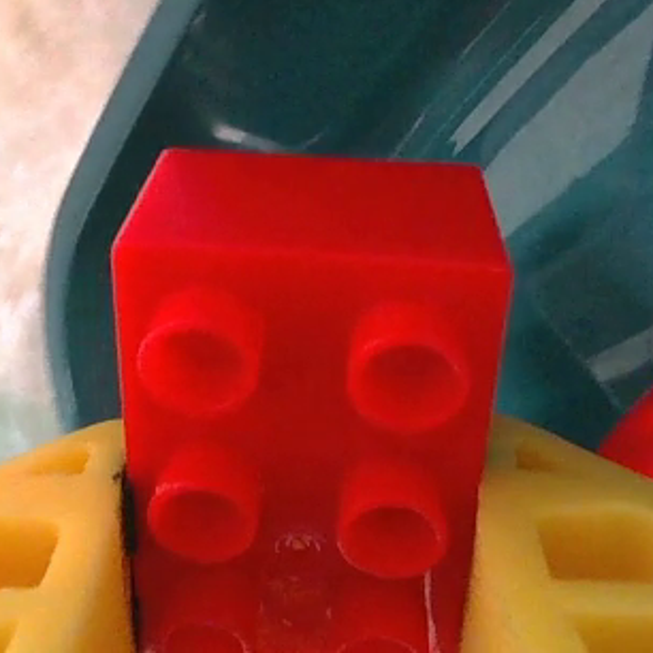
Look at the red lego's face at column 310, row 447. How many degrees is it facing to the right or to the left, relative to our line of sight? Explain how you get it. Normal (right, down, forward): [-0.03, 0.46, -0.89]
Result: 4° to the left
